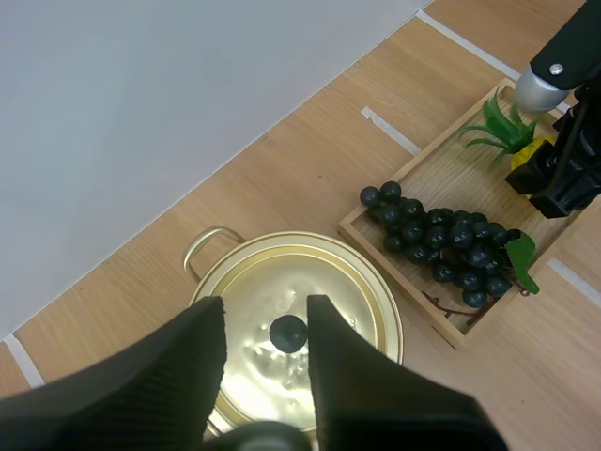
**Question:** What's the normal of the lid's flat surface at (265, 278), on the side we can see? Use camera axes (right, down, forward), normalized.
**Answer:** [-0.09, -0.36, -0.93]

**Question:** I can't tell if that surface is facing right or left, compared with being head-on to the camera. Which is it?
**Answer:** left

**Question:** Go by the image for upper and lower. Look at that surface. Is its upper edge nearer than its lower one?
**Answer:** no

